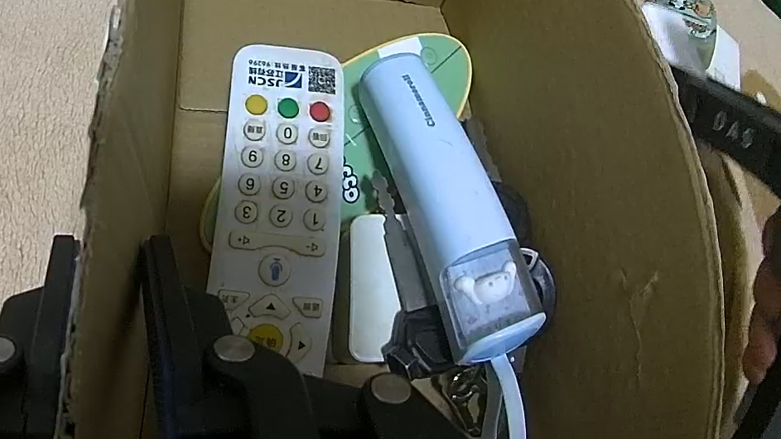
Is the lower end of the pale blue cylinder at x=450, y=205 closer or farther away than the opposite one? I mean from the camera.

closer

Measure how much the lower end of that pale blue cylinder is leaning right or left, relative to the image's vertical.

23 deg right

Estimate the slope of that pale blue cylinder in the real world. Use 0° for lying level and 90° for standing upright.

1 deg

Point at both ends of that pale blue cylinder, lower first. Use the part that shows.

x=504, y=355 and x=379, y=61

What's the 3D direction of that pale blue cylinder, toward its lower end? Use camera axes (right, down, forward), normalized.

(0.38, 0.89, -0.24)

